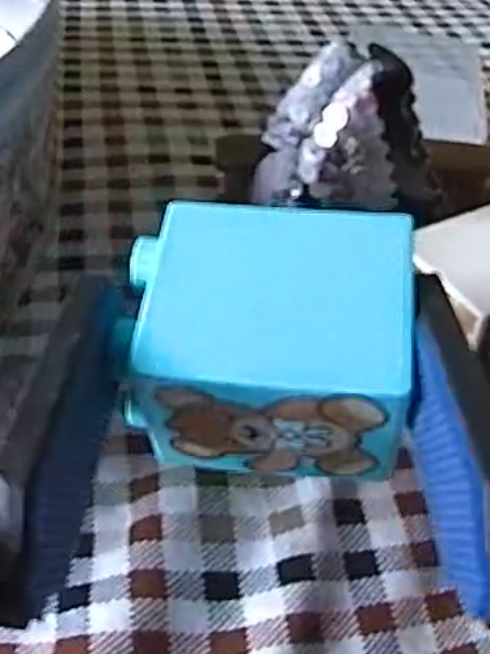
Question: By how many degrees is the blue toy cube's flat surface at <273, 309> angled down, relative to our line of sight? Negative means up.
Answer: -35

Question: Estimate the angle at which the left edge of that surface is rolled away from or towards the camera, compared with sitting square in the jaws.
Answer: 3 degrees away

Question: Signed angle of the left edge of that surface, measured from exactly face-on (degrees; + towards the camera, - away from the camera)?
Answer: -2

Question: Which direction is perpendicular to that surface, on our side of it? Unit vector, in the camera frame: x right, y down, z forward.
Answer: [-0.05, -0.56, -0.83]

